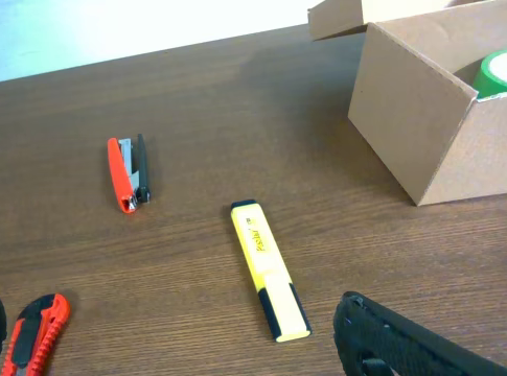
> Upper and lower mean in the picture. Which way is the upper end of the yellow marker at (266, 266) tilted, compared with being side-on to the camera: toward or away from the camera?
away
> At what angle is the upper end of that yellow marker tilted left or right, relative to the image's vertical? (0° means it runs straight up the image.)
21 degrees left
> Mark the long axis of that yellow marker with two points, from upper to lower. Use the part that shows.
(241, 201) and (294, 339)
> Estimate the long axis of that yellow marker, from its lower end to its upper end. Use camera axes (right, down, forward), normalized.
x=-0.29, y=-0.67, z=0.68
